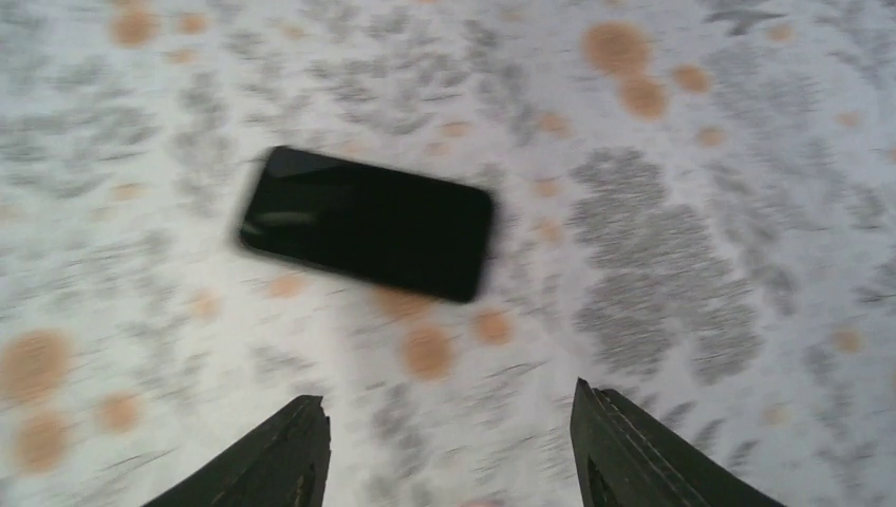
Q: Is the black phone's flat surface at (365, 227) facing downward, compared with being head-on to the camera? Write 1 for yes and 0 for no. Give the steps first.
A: Normal (right, down, forward): x=0.01, y=-0.30, z=-0.95
Result: 0
